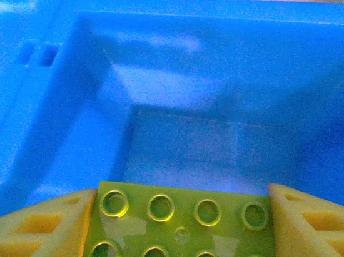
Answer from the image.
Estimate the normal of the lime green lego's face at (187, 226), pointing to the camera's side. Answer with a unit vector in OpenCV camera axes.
x=0.00, y=-0.42, z=-0.91
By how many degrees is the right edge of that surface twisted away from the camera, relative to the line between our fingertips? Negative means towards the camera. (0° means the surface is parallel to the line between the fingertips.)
2
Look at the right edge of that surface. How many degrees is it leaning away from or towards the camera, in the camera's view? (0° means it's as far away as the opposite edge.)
Away from the camera by 3°
